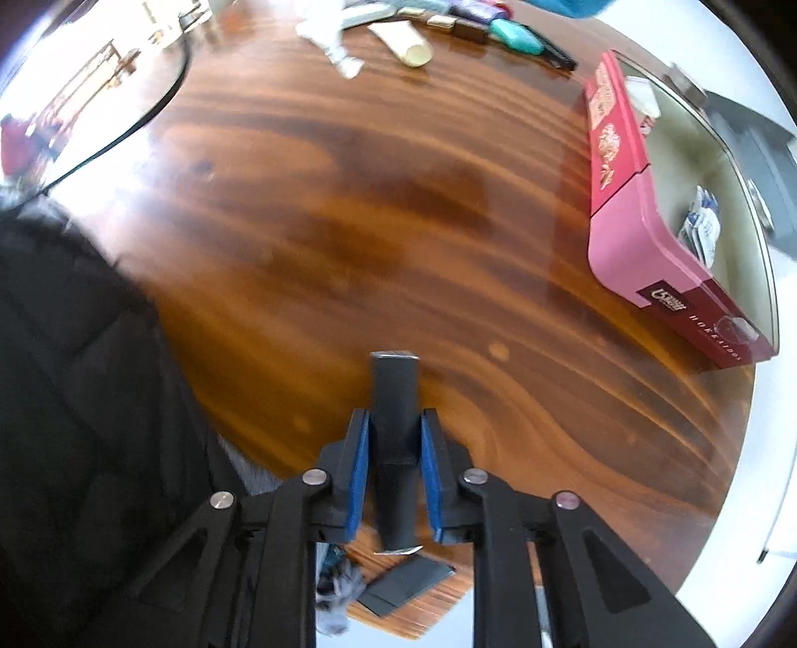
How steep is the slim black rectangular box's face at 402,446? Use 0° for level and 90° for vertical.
6 degrees.

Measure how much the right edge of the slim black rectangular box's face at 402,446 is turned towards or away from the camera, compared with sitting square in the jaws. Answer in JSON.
{"direction": "towards", "degrees": 3}

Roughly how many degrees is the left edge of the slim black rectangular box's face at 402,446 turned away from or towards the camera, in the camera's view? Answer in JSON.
{"direction": "away", "degrees": 1}

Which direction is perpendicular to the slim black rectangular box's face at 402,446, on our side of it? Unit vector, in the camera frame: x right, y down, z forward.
x=-0.04, y=-0.13, z=-0.99

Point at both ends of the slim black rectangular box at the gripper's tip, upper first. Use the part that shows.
395,351 and 394,554

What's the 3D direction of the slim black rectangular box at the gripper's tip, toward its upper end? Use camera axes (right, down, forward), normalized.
x=0.00, y=-0.99, z=0.12

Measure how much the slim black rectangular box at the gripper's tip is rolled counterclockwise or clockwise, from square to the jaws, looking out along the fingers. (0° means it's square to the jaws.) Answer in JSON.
{"direction": "none", "degrees": 0}

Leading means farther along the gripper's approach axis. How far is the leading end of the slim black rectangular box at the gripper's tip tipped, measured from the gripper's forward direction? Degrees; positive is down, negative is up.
-71

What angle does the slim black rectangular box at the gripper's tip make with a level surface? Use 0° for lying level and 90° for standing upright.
5 degrees.

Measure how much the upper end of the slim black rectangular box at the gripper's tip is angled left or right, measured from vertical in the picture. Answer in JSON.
{"direction": "none", "degrees": 0}

